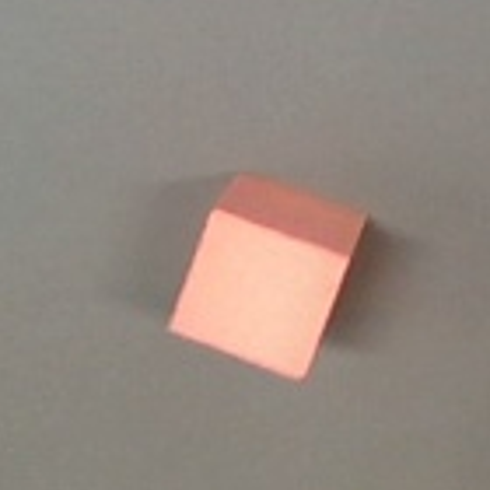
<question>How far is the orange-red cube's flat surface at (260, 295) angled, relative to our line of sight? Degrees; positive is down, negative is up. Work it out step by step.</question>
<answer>Normal (right, down, forward): x=-0.21, y=0.33, z=-0.92
Result: 22</answer>
